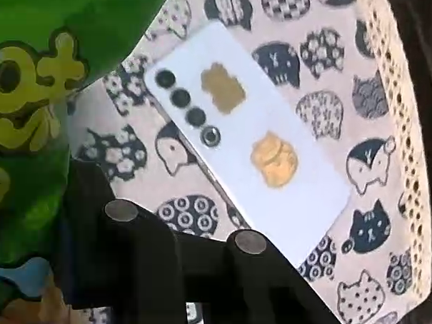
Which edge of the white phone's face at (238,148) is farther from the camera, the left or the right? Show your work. Normal (right, down, forward): [0.44, -0.20, -0.88]
Result: right
